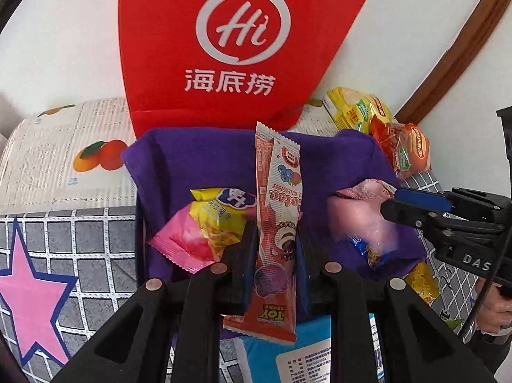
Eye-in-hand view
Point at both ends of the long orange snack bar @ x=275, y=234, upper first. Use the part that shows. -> x=278, y=123 and x=272, y=344
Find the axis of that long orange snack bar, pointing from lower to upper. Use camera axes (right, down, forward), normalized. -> [0.05, -0.96, 0.27]
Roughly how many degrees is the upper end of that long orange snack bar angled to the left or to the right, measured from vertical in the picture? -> to the right by 2°
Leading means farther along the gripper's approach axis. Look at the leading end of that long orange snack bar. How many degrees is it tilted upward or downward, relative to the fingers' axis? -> upward by 54°
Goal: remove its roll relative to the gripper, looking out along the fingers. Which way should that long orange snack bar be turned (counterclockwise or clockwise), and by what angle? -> turn it counterclockwise by 2°
